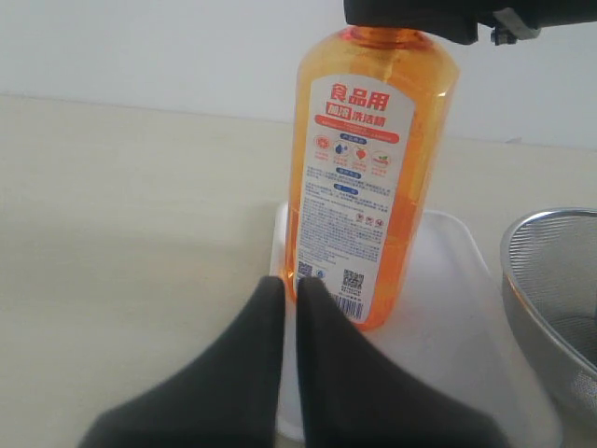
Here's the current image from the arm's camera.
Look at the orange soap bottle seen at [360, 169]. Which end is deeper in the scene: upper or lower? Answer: the lower end
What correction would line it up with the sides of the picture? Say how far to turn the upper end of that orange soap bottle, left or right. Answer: turn it 8 degrees left
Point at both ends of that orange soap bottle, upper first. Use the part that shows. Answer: [386, 1] and [337, 325]
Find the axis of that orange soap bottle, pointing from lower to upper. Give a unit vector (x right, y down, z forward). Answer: [0.07, -0.85, -0.51]
